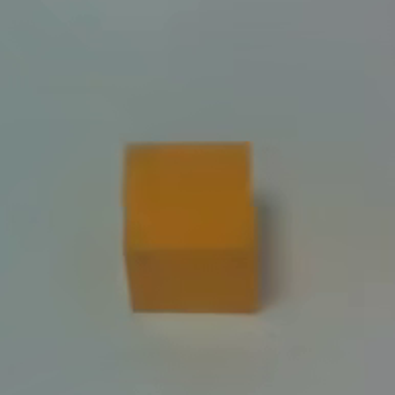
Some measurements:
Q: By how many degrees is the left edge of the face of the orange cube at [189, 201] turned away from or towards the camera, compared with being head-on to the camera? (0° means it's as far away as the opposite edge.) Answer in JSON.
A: {"direction": "away", "degrees": 2}
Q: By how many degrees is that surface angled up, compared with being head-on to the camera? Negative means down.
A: 37
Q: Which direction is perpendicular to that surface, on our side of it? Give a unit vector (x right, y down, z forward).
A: (-0.02, -0.60, -0.80)
